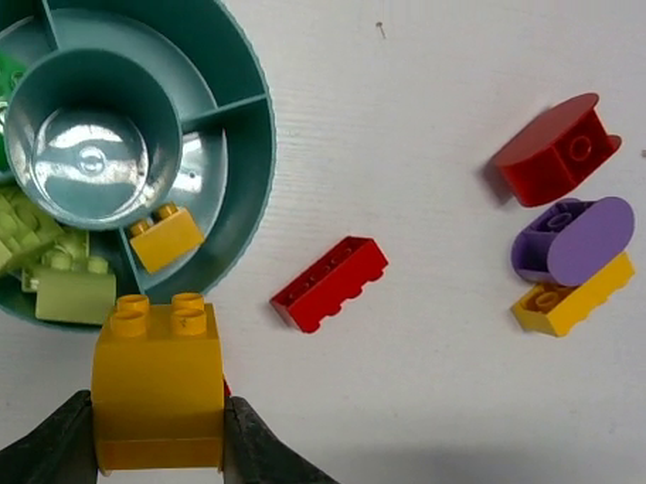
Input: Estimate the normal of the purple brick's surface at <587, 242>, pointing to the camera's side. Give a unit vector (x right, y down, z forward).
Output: x=0.38, y=0.06, z=-0.92
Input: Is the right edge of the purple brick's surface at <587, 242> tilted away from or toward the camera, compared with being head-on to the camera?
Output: away
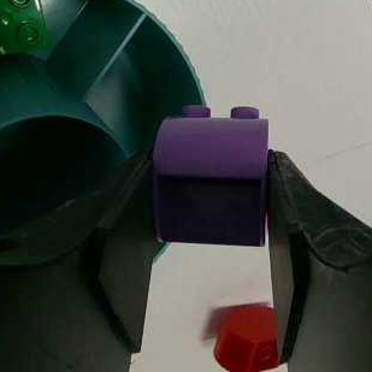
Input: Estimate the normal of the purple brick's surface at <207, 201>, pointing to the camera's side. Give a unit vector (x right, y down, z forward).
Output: x=-0.13, y=0.42, z=-0.90
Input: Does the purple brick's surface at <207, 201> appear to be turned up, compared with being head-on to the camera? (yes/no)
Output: no
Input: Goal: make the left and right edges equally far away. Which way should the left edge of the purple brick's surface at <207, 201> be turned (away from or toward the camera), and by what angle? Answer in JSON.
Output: {"turn": "toward", "degrees": 5}
